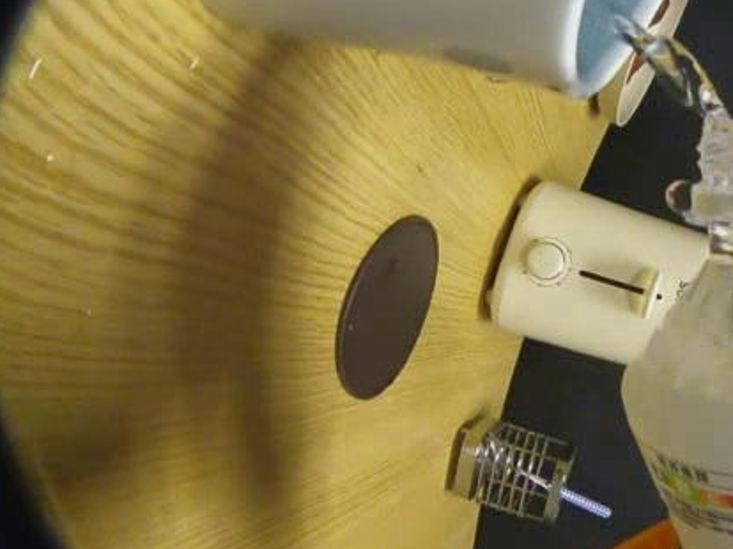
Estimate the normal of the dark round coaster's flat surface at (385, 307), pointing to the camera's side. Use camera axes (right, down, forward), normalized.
(0.80, 0.31, -0.51)
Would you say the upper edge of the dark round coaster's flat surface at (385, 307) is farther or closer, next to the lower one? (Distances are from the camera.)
closer
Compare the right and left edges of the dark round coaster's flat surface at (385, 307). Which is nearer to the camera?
the left edge
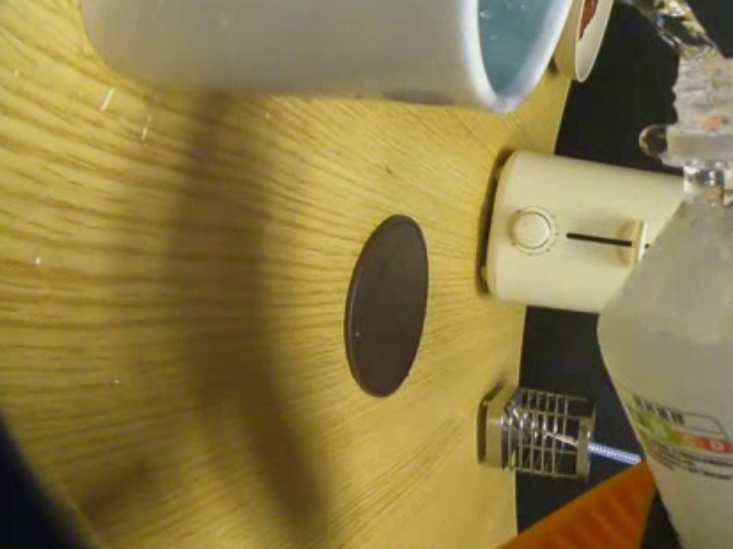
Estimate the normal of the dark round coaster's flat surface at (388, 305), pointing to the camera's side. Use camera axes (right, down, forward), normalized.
(0.86, 0.18, -0.49)
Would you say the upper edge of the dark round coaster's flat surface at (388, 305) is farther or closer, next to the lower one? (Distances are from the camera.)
closer
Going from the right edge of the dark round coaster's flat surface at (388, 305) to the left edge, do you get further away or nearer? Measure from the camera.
nearer
